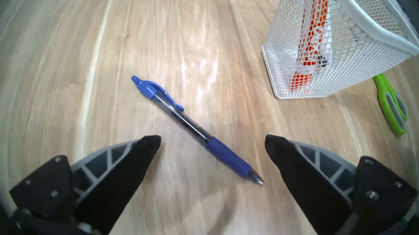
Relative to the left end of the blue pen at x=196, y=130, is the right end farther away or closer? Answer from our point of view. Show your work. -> Ends: right x=263, y=185; left x=134, y=74
Axis, left to right (right, down, forward): x=0.77, y=0.63, z=-0.12
Result: Closer.
